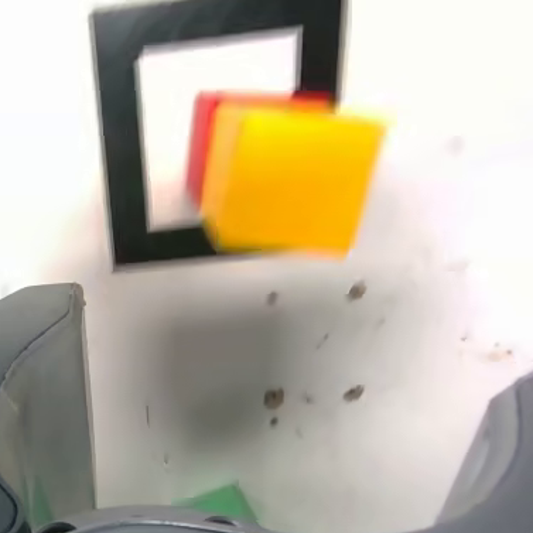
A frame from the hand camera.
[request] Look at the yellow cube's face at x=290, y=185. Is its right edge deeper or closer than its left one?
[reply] Deeper.
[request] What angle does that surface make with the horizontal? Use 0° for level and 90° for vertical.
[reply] 2°.
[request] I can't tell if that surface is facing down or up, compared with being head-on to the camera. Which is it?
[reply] Down.
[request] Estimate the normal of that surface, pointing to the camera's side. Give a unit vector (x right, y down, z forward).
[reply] [0.22, 0.30, -0.93]
